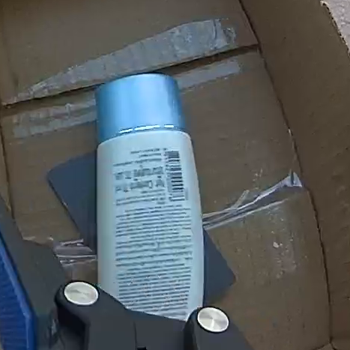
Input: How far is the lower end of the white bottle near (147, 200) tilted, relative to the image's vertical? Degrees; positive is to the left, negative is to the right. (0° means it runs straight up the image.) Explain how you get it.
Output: Ends: lower (154, 325); upper (127, 77)
Result: -6
